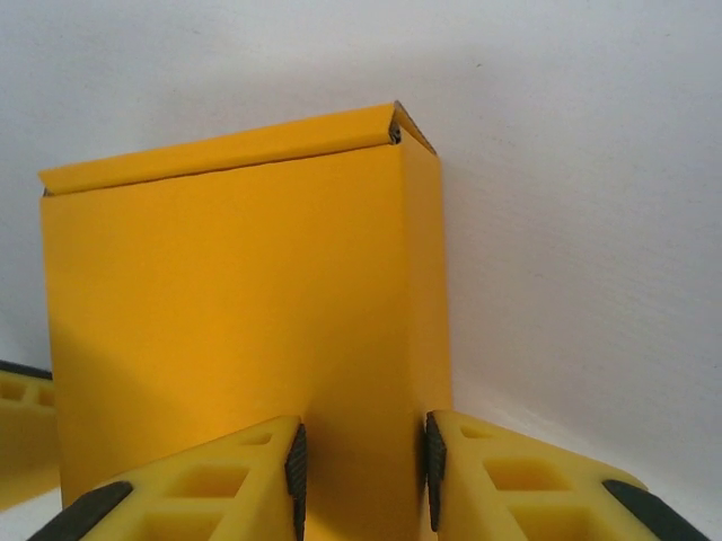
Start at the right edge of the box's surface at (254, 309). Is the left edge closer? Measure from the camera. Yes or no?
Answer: no
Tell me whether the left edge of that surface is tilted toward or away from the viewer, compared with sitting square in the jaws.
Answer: away
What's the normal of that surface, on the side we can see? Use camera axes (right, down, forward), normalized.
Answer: [-0.40, 0.03, -0.92]
